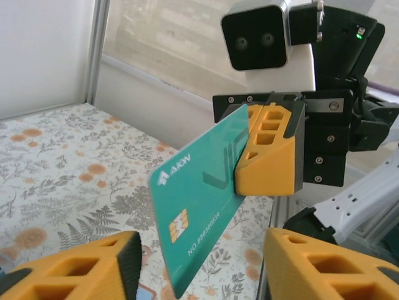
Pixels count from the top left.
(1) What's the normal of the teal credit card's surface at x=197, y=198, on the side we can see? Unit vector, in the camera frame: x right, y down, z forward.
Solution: x=0.87, y=0.05, z=-0.49
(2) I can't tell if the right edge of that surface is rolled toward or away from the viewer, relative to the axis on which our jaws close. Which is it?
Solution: away
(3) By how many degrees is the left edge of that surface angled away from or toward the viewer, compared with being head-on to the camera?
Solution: 62 degrees toward
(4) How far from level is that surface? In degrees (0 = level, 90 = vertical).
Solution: 63 degrees
